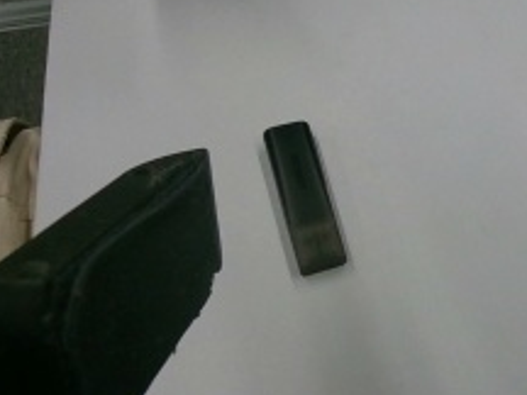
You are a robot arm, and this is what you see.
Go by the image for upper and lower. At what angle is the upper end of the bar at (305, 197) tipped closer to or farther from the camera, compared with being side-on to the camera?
32° farther from the camera
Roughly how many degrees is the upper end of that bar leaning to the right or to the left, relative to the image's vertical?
15° to the left
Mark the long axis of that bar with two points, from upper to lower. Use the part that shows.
(286, 124) and (324, 270)
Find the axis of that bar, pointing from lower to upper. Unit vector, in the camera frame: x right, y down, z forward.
[-0.18, -0.82, 0.54]
